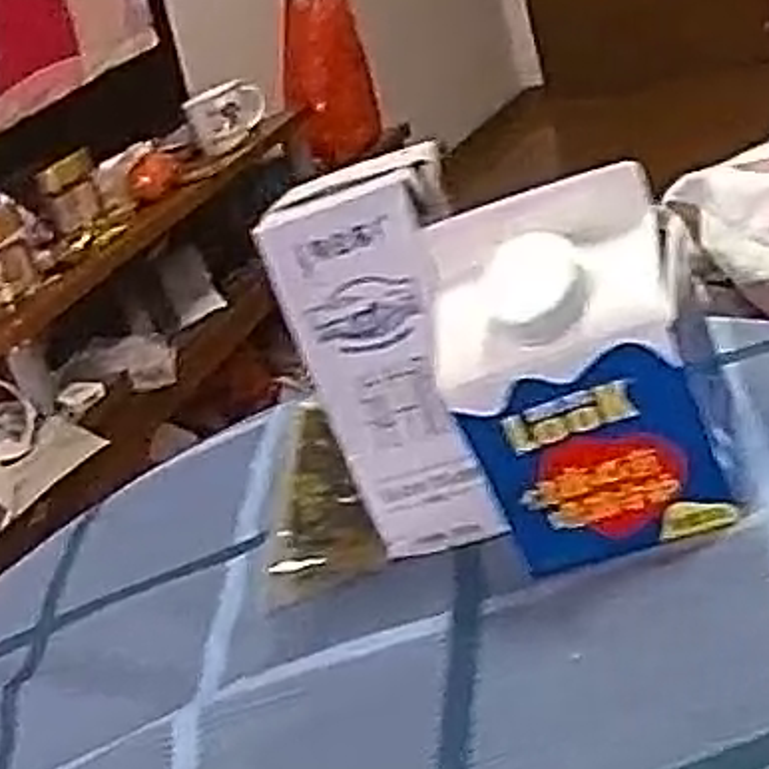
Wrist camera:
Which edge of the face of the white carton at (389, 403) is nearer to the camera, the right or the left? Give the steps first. Normal (right, down, forward): [-0.28, 0.43, -0.86]
Result: the right edge
